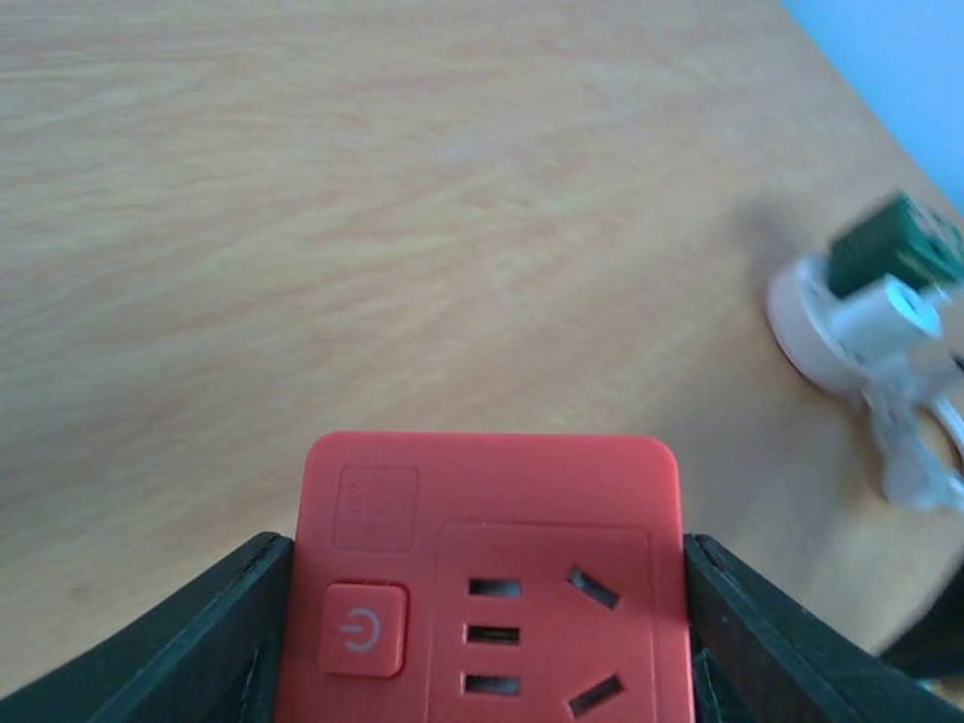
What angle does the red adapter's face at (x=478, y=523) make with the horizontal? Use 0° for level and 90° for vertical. 30 degrees
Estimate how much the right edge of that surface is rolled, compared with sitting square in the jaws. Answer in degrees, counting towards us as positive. 6
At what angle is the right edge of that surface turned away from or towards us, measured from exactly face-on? 6 degrees towards
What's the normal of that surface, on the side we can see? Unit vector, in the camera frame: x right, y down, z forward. [-0.10, -0.36, -0.93]
